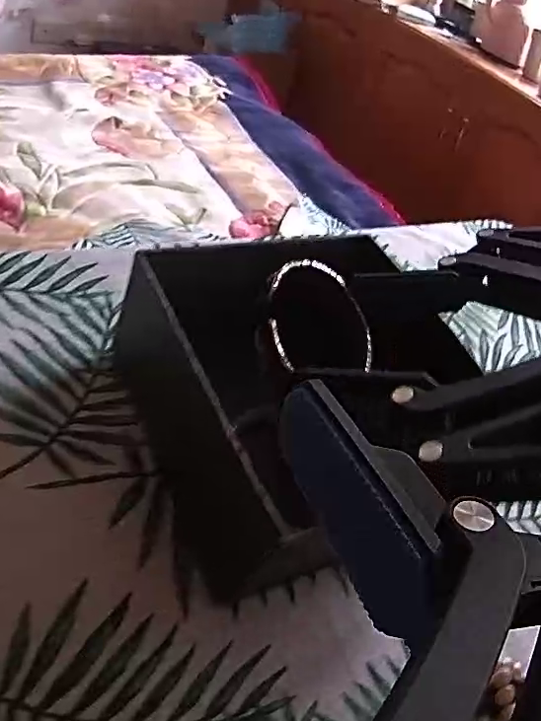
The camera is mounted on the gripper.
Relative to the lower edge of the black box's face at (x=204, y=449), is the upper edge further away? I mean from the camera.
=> no
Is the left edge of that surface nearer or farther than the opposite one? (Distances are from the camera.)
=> farther
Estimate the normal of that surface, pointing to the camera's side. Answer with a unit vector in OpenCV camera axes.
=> (-0.82, 0.16, -0.56)
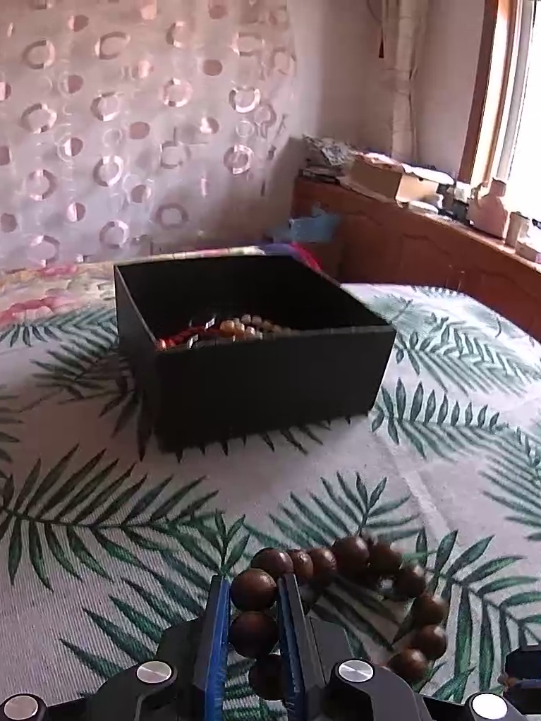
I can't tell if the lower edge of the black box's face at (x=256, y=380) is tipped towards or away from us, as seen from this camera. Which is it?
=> away
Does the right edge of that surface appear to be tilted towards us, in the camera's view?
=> no
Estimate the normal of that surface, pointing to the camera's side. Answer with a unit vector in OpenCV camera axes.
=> (0.42, 0.50, -0.75)
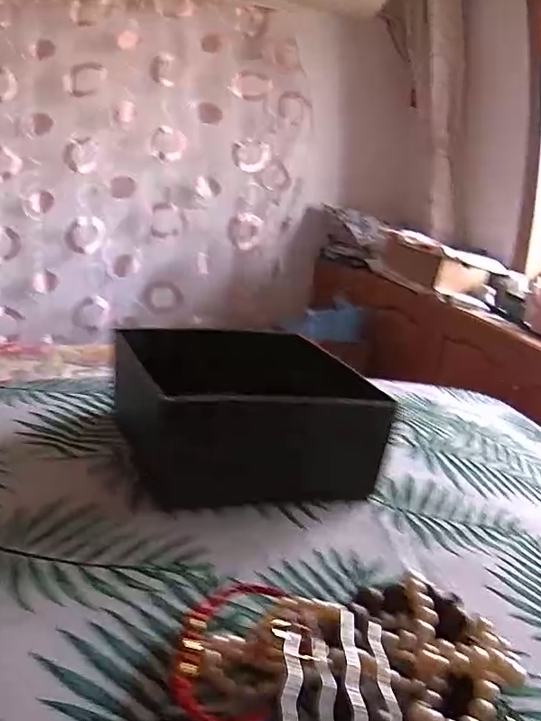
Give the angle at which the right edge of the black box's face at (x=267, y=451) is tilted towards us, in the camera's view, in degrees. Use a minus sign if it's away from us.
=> -25
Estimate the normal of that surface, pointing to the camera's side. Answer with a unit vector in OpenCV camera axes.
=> (0.39, 0.33, -0.86)
